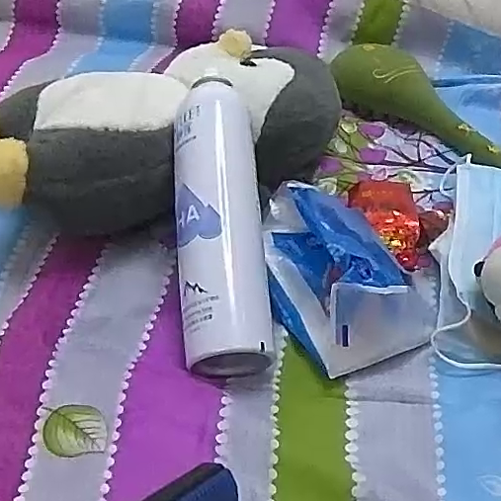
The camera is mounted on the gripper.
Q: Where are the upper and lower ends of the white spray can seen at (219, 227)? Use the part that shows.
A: (211, 78) and (233, 376)
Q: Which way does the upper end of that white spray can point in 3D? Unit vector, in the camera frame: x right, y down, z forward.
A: x=-0.10, y=-0.89, z=0.44
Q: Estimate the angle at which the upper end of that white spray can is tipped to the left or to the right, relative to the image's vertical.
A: left by 4°
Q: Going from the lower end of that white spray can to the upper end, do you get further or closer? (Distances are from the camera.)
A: further
